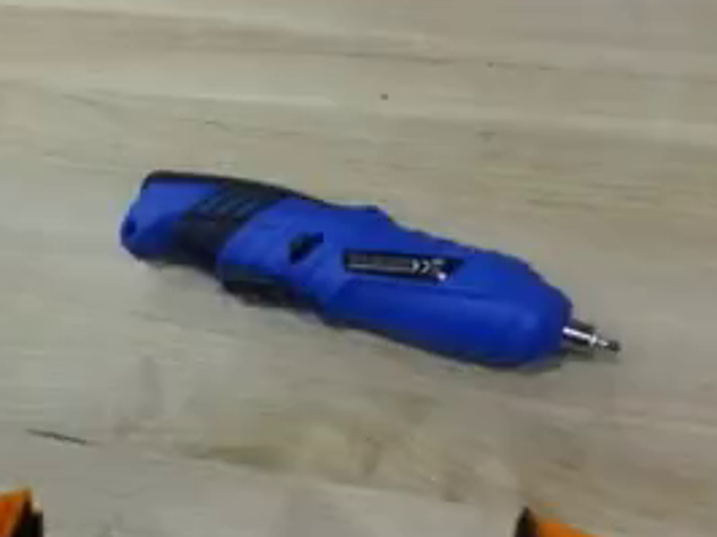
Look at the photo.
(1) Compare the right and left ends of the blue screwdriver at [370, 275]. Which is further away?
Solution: the left end
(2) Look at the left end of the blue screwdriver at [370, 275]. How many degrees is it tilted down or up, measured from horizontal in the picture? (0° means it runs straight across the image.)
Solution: 17° up
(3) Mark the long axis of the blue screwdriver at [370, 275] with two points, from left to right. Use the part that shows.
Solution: [129, 200] and [617, 352]
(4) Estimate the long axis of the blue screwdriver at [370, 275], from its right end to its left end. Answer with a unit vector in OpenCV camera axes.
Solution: [-0.92, -0.29, 0.26]
